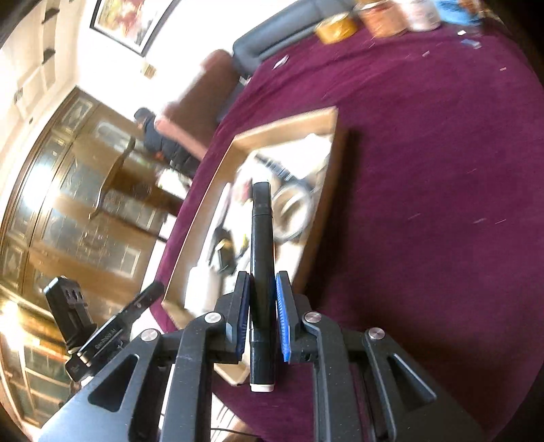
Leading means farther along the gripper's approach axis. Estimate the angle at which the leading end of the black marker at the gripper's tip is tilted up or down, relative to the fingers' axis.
44 degrees up
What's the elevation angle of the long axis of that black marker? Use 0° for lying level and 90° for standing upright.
1 degree
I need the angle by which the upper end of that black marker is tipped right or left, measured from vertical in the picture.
1 degree left
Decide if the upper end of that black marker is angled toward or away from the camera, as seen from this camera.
away from the camera
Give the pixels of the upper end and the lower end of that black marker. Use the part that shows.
<260, 181> and <265, 392>
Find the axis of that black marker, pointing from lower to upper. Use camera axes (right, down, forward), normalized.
[-0.04, -0.85, 0.53]
